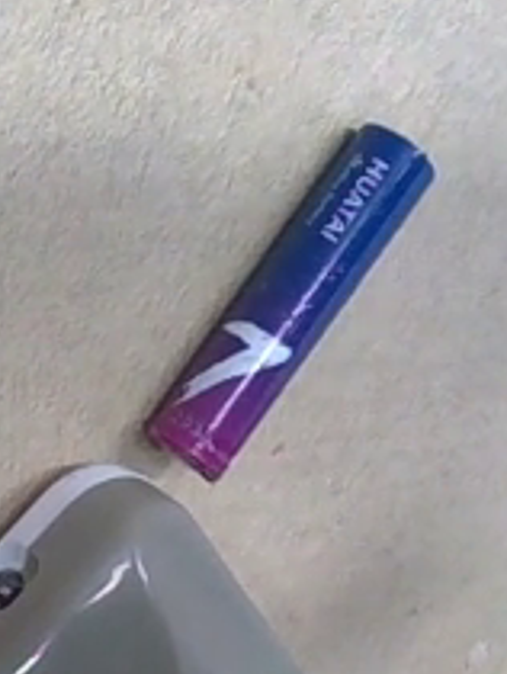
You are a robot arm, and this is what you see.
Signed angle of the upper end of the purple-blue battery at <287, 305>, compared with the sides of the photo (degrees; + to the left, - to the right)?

-36

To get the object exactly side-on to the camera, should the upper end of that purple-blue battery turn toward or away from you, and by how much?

Turn it 12° toward me

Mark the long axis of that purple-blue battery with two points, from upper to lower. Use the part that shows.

<407, 138> and <178, 458>

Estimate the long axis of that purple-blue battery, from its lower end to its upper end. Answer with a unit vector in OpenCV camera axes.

[0.57, -0.80, 0.18]

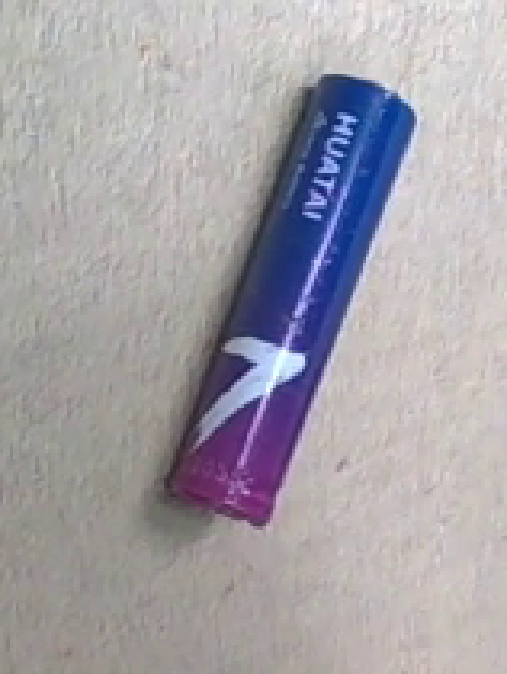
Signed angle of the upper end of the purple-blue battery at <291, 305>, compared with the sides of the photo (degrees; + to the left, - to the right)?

-20

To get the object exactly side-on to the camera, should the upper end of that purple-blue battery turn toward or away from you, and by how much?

Turn it 11° toward me

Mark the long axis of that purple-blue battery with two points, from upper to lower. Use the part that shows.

<371, 82> and <217, 512>

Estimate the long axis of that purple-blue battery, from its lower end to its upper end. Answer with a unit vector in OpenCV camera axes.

[0.35, -0.93, 0.15]

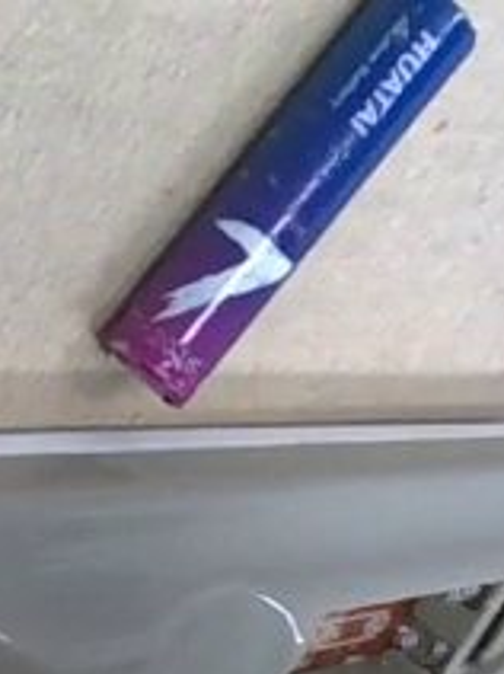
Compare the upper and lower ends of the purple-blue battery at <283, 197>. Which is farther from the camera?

The upper end

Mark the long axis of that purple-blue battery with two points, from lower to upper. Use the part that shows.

<132, 370> and <453, 3>

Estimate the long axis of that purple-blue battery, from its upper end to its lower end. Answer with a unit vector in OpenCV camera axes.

[-0.67, 0.73, -0.16]

